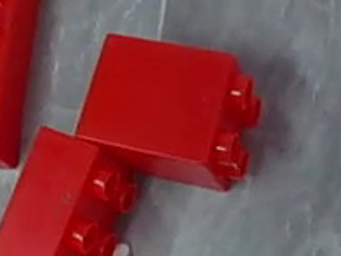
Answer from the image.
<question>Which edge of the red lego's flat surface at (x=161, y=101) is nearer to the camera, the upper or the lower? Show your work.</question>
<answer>Normal (right, down, forward): (-0.25, -0.31, -0.92)
Result: lower</answer>
